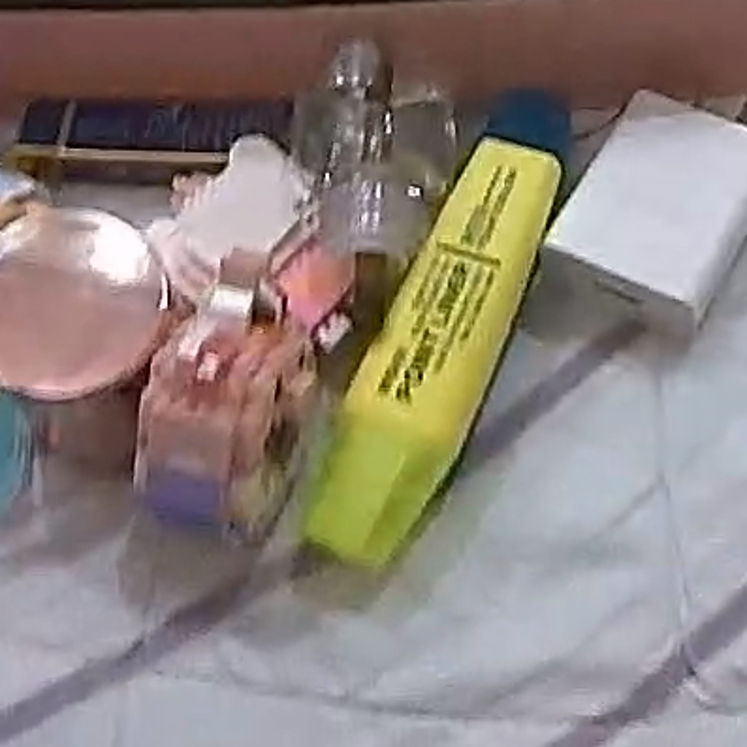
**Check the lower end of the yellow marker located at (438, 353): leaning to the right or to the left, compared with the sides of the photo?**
Left.

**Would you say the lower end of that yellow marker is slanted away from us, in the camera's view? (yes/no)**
No.

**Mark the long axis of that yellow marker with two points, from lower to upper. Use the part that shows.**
(343, 559) and (529, 142)

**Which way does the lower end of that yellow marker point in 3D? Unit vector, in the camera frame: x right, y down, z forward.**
x=-0.40, y=0.89, z=-0.22

